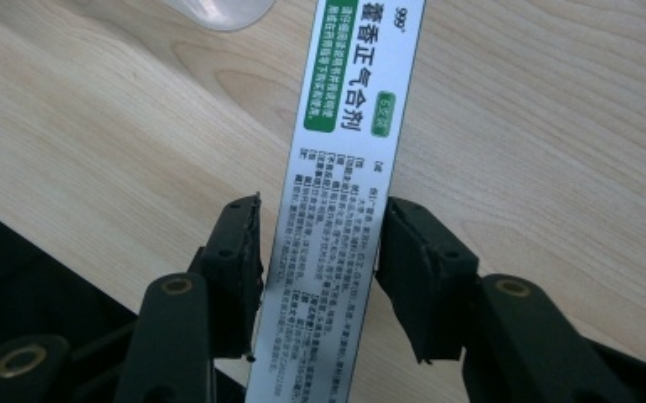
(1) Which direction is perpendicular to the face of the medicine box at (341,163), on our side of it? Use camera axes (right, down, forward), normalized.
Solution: [-0.02, 0.09, -1.00]
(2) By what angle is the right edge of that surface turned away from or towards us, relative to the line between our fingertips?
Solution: Towards us by 7°
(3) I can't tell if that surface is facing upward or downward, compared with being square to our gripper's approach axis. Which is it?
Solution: Upward
